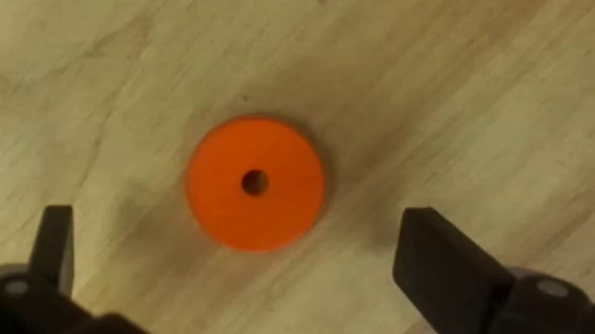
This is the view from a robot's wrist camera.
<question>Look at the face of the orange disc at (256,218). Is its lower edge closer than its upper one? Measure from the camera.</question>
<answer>No.</answer>
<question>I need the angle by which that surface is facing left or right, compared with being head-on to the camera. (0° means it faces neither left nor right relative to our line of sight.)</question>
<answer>4 deg right.</answer>
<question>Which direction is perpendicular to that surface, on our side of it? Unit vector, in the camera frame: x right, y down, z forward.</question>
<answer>[0.12, 0.14, -0.98]</answer>
